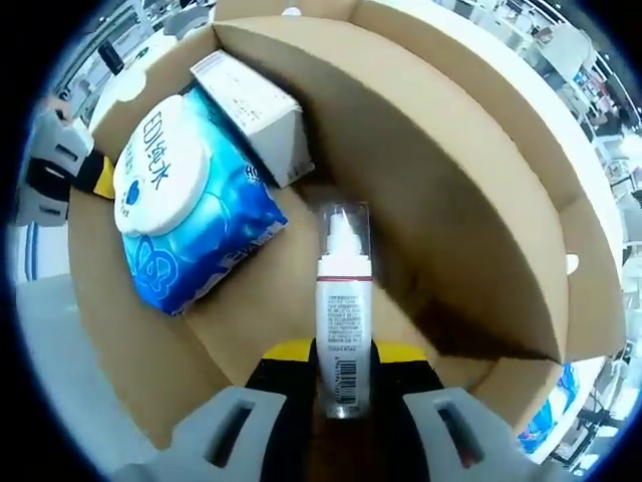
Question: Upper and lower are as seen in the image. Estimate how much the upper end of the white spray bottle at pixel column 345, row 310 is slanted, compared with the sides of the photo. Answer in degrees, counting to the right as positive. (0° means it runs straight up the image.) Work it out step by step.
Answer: Ends: upper column 346, row 200; lower column 342, row 419
Result: 1

